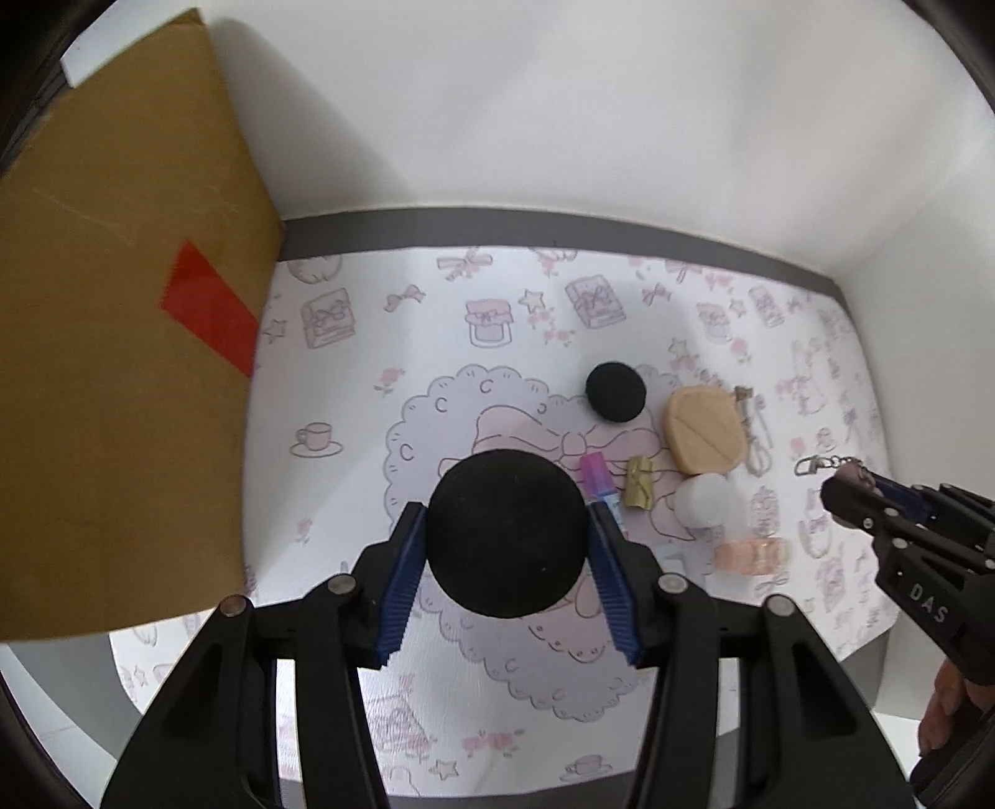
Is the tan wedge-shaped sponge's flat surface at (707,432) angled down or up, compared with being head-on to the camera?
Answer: up
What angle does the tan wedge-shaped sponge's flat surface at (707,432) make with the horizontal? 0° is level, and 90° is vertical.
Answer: 2 deg
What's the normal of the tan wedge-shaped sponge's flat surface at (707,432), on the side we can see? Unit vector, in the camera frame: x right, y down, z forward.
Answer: (0.06, -0.28, -0.96)
